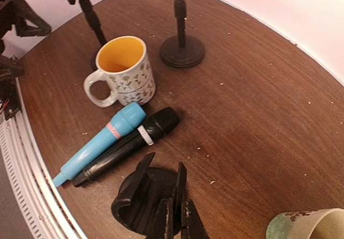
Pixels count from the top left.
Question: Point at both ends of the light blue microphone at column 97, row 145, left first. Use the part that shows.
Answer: column 54, row 184 and column 141, row 107

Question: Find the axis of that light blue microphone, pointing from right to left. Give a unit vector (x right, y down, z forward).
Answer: (-0.75, 0.65, -0.14)

